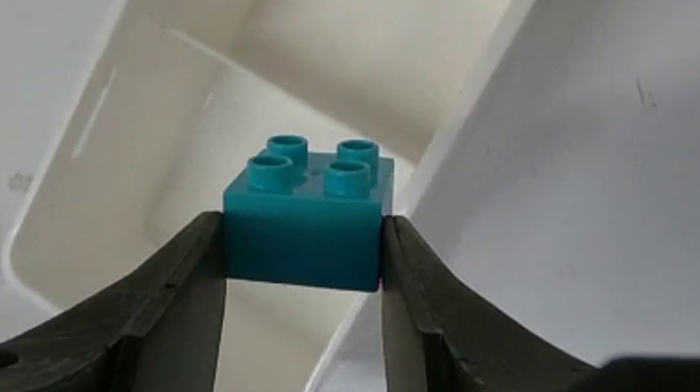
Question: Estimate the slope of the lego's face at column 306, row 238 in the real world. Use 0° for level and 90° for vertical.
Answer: 19°

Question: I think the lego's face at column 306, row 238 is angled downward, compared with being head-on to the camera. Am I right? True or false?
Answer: True

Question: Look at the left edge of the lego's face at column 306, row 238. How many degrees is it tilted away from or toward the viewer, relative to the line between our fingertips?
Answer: 4° away from the viewer

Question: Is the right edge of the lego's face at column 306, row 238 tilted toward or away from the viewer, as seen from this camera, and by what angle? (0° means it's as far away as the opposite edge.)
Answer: 6° toward the viewer

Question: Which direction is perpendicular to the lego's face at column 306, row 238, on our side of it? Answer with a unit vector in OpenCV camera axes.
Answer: x=-0.05, y=0.30, z=-0.95

